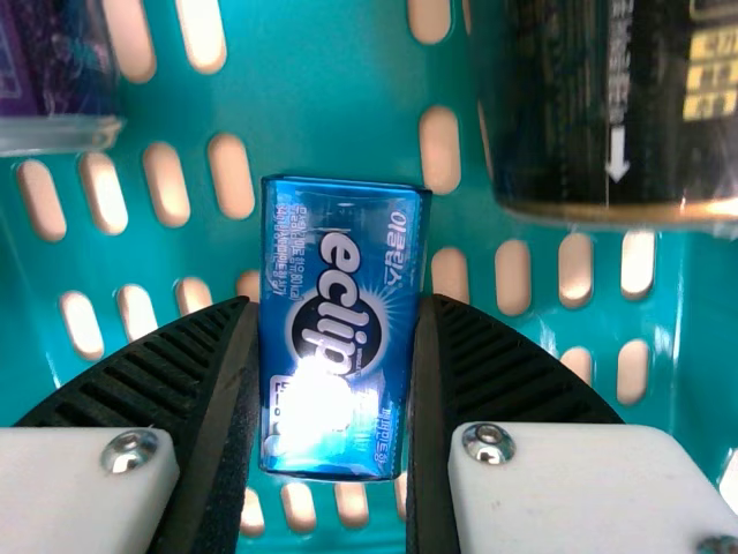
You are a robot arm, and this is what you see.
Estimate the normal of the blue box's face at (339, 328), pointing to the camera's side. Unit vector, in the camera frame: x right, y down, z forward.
(0.00, 0.21, -0.98)
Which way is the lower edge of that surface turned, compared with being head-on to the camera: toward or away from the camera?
away
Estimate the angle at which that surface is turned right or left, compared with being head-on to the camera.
left by 4 deg
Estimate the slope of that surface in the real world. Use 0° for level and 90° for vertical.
5 deg
